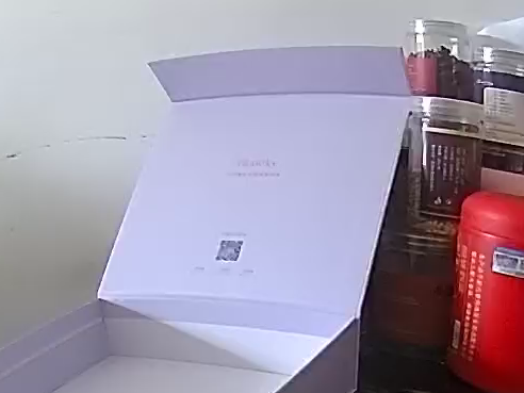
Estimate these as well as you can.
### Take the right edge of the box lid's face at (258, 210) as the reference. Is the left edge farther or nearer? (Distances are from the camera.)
farther

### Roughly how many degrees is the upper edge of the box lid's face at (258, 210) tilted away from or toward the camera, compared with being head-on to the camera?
away by 35 degrees

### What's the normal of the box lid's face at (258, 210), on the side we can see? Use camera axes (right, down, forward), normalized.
x=-0.34, y=-0.55, z=-0.76

